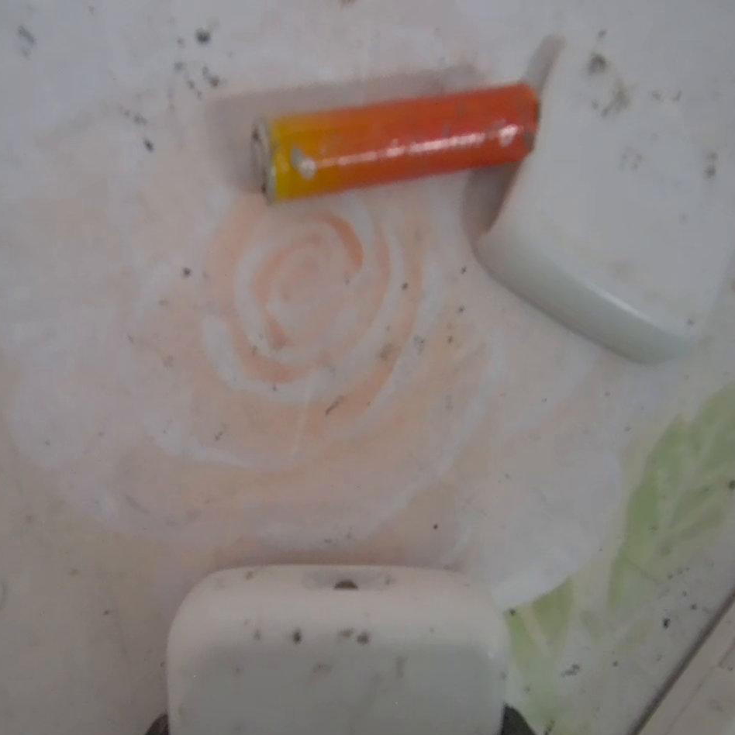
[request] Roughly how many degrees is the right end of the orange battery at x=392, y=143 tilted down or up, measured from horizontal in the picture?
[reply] up by 9 degrees
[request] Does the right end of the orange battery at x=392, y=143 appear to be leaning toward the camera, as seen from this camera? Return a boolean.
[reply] false
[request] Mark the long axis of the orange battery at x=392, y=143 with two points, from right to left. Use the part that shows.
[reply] x=539, y=120 and x=255, y=164
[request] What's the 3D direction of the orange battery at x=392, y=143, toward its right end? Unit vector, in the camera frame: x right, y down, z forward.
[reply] (0.93, -0.21, 0.30)
